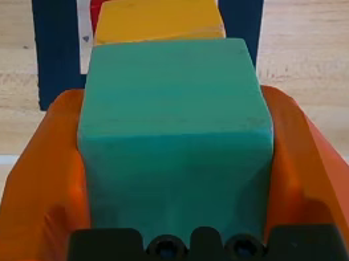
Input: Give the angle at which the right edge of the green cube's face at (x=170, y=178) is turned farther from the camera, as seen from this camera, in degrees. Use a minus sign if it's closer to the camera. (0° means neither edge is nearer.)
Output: 2
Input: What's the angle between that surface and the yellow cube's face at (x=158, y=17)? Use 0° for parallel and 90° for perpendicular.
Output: 89 deg.
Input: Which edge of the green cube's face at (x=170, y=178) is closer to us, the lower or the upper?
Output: Upper.
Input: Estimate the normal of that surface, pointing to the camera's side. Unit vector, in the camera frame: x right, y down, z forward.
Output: x=0.03, y=0.58, z=-0.81
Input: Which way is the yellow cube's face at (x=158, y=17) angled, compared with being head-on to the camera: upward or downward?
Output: Up.
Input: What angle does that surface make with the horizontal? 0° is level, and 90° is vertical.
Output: 88 deg.
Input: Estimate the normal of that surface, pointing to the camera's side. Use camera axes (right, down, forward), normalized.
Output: x=-0.14, y=-0.81, z=-0.57
